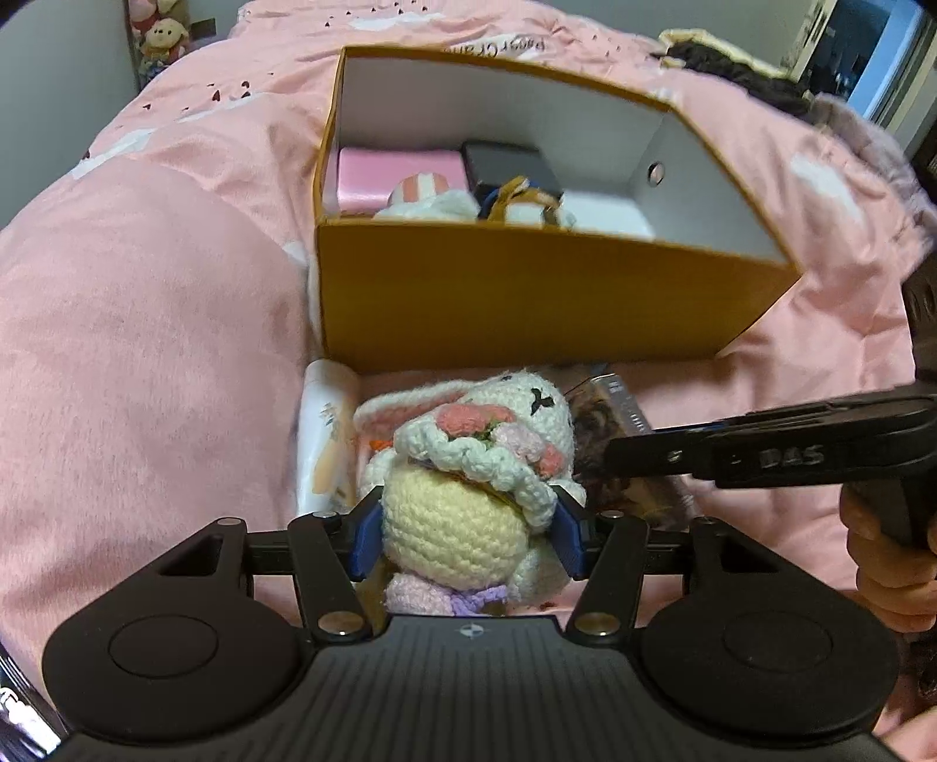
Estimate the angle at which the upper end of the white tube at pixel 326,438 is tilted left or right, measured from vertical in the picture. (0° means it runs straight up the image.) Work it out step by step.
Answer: Ends: upper 331,360; lower 325,516
Result: right by 2°
